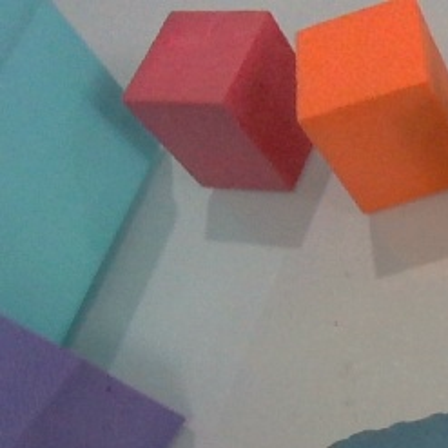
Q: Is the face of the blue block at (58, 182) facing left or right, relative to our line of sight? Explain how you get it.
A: Normal (right, down, forward): x=0.80, y=0.00, z=-0.60
Result: Right
